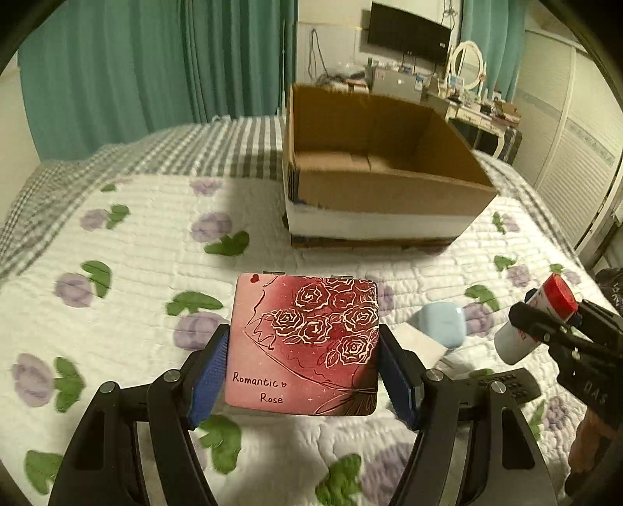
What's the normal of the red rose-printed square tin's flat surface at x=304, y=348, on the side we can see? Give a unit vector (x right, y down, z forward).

[0.02, -0.45, -0.89]

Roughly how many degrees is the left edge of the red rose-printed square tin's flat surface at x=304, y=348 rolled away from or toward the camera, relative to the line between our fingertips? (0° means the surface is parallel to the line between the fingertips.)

Away by 2 deg.

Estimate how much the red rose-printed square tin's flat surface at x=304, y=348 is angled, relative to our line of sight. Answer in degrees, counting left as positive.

0

